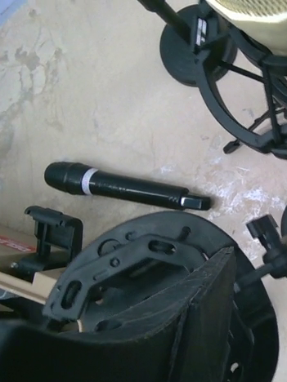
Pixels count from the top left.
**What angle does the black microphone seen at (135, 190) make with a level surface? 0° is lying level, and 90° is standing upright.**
5°.

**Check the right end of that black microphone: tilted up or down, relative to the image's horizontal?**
Down.

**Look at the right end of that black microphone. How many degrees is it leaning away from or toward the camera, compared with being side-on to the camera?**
Toward by 31°.

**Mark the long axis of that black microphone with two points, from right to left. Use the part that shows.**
(211, 206) and (44, 172)

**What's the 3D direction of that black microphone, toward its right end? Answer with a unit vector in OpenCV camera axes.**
[0.86, 0.18, -0.48]

